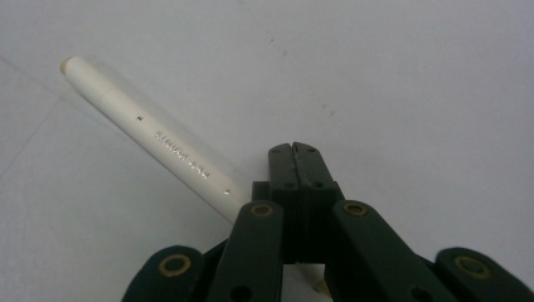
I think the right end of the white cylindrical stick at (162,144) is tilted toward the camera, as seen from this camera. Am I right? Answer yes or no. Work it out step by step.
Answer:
Ends: right (243,210); left (62,61)
Axis, left to right (right, down, forward): (0.79, 0.60, -0.17)
Result: Yes.
